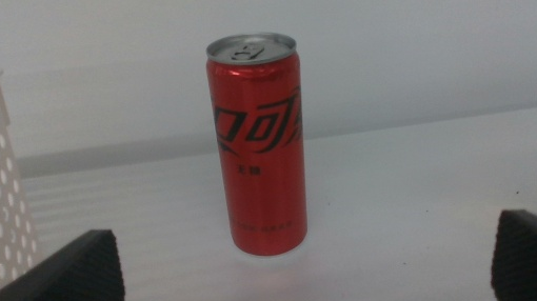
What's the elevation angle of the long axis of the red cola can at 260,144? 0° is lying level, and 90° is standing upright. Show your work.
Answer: Ends: upper 249,34; lower 271,255
Axis, lower to upper (right, down, forward): [-0.08, -0.85, -0.51]
Up: [-0.07, -0.87, -0.49]
Result: 88°
